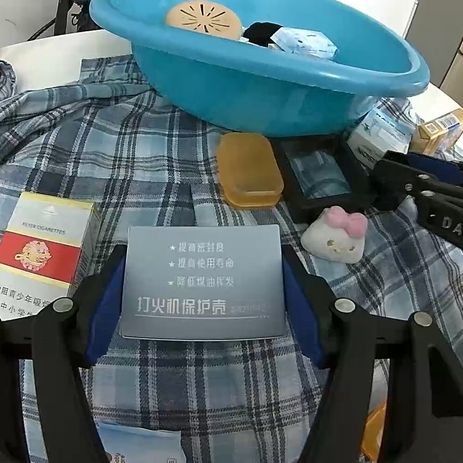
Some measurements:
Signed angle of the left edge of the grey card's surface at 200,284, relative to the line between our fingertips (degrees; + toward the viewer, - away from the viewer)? -1
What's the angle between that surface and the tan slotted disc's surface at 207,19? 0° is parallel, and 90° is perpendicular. 15°
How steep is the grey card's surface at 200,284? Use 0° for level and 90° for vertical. 6°
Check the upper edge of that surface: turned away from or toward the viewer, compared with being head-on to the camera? away
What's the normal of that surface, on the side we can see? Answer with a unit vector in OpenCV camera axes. (0.09, -0.39, -0.92)
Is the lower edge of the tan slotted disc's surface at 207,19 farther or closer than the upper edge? closer
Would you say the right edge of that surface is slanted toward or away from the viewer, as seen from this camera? away
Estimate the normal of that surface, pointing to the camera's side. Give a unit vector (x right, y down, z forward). (0.25, -0.19, -0.95)
